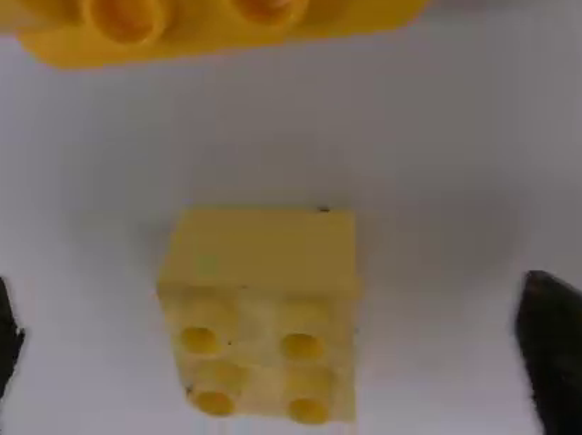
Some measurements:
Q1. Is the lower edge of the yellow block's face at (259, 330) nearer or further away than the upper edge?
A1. further away

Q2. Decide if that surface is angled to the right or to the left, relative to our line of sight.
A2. left

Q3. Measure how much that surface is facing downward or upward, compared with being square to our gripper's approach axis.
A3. 0°

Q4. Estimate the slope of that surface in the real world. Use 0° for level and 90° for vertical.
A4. 5°

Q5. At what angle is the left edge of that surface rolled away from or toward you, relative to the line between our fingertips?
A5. 7° away

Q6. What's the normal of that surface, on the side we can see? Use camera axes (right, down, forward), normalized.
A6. (-0.08, 0.61, -0.79)

